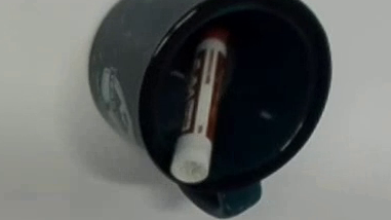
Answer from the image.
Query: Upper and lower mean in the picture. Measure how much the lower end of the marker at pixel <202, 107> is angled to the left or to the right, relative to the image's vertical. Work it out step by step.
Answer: Ends: lower <187, 183>; upper <217, 28>
Result: 11° left
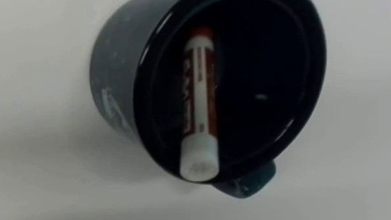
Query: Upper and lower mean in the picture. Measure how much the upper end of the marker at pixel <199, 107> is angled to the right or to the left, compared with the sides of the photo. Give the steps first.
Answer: Ends: upper <198, 28>; lower <199, 181>
Result: 0°
